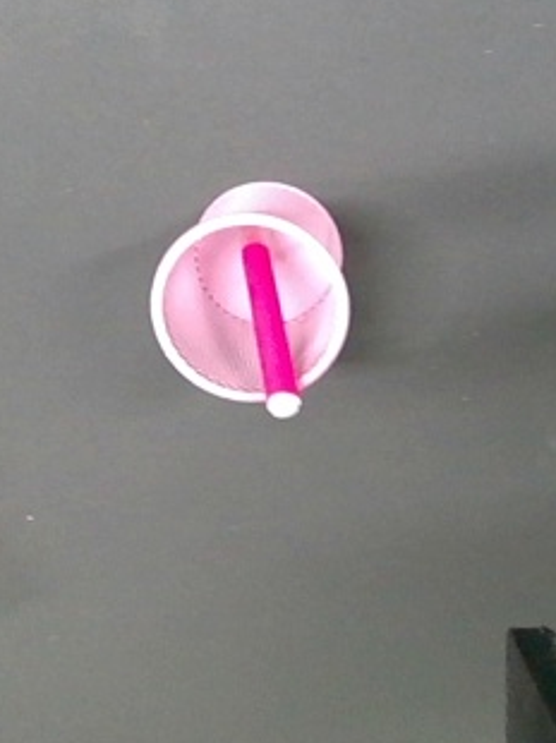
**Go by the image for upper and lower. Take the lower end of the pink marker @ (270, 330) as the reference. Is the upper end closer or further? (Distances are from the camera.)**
further

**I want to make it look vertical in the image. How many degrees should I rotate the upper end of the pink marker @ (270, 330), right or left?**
turn it 11° right

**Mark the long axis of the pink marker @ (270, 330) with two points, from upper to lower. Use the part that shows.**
(252, 242) and (288, 417)

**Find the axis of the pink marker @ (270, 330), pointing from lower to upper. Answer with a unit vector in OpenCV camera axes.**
[-0.17, -0.82, 0.55]

